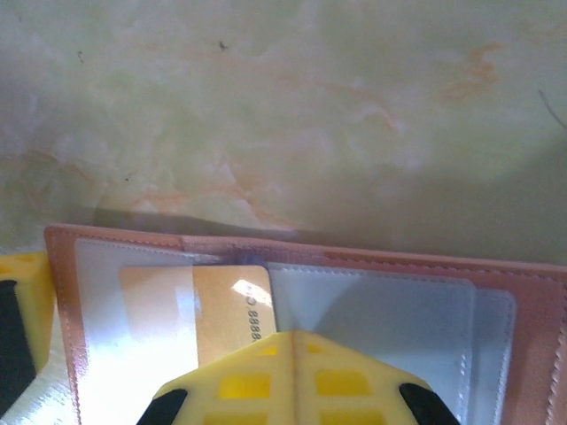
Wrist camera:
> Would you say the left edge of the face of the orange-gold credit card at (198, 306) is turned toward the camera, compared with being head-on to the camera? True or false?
False
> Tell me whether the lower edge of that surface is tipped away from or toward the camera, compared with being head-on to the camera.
Away from the camera
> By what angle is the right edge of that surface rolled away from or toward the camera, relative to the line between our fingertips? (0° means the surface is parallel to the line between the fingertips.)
Toward the camera by 17°
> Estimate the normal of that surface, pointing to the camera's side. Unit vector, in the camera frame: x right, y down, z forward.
x=-0.31, y=0.20, z=-0.93
